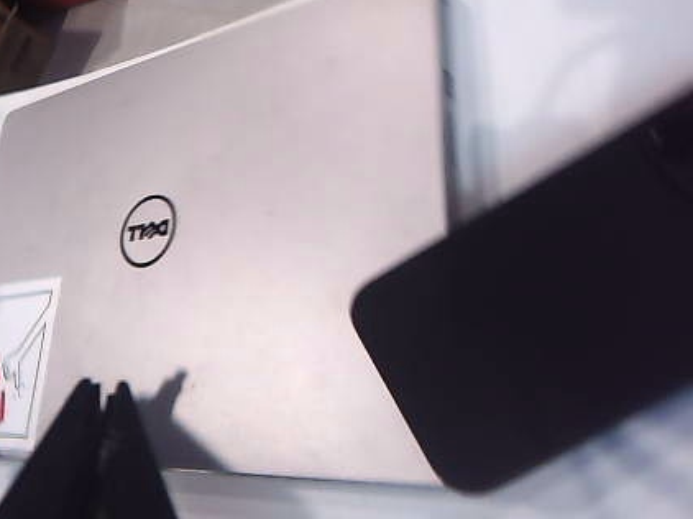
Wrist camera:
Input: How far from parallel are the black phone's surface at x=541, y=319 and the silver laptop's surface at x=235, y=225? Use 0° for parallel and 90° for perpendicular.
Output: 8°
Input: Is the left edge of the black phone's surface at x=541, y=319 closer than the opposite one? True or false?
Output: False
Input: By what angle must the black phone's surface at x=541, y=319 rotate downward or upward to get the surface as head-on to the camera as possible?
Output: Turn it 13° down
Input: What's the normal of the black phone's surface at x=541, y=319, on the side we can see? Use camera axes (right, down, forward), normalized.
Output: (-0.35, -0.28, -0.89)
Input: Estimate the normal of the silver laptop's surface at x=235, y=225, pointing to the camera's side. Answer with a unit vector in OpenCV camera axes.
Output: (-0.48, -0.27, -0.83)
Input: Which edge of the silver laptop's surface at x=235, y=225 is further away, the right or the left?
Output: Left
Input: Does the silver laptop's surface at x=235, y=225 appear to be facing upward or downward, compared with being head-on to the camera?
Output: Up
